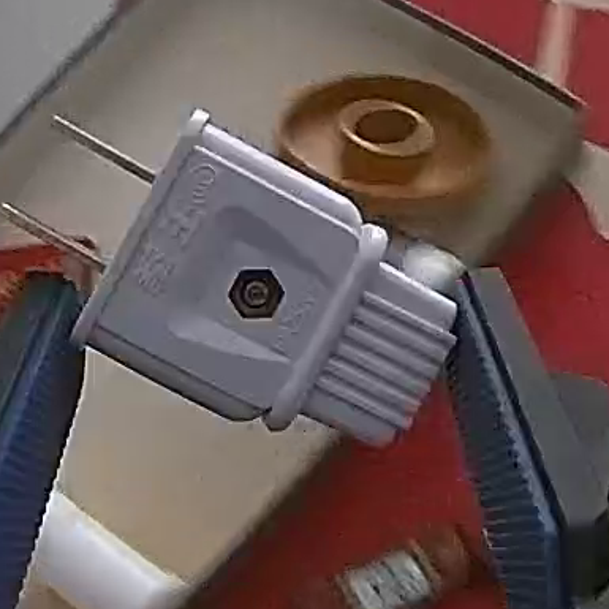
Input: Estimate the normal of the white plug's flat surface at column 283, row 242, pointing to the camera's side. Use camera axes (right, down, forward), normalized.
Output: x=0.10, y=0.12, z=-0.99
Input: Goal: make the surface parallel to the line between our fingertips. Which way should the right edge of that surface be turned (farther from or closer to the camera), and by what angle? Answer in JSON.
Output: {"turn": "closer", "degrees": 3}
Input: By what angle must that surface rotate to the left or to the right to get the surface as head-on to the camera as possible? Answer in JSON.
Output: {"turn": "left", "degrees": 5}
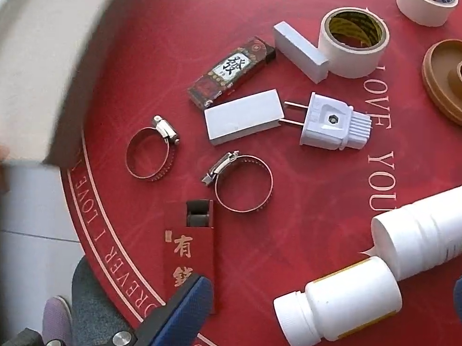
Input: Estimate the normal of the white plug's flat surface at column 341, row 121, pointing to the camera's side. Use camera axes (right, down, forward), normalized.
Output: x=-0.09, y=-0.25, z=-0.96
